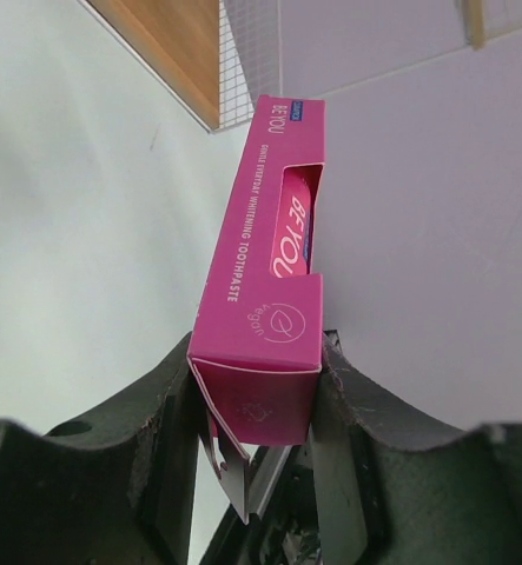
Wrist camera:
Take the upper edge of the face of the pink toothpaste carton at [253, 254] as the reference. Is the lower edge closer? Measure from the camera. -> Yes
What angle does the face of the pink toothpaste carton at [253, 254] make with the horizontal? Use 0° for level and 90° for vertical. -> 65°
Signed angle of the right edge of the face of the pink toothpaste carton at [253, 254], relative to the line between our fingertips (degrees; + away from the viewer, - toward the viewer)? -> 2
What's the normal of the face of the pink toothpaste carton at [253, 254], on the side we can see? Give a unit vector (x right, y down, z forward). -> [0.03, -0.71, -0.70]
